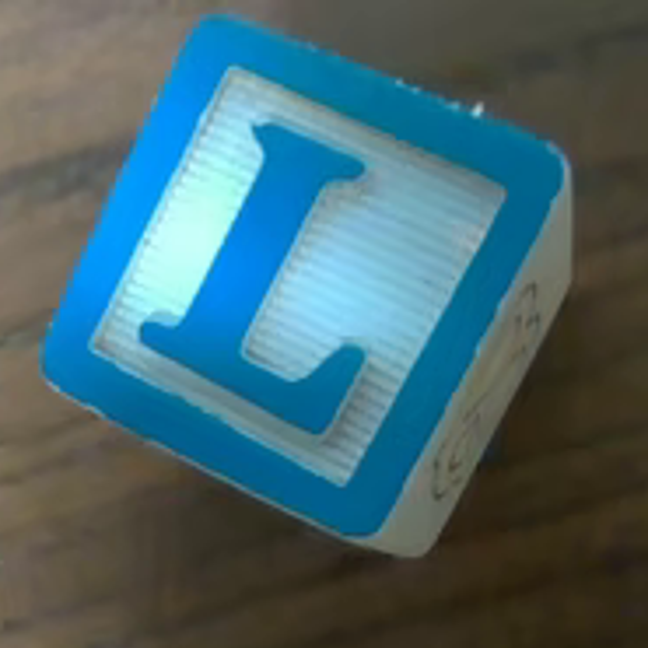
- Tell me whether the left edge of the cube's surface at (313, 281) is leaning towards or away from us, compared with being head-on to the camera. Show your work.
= Normal (right, down, forward): x=-0.21, y=-0.23, z=-0.95
Result: Away.
